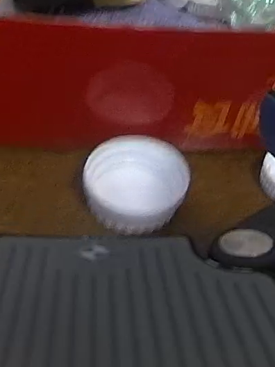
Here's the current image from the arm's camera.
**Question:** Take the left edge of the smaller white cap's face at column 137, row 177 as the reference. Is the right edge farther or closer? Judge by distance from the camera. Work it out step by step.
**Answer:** Normal (right, down, forward): x=0.12, y=-0.59, z=-0.80
Result: Farther.

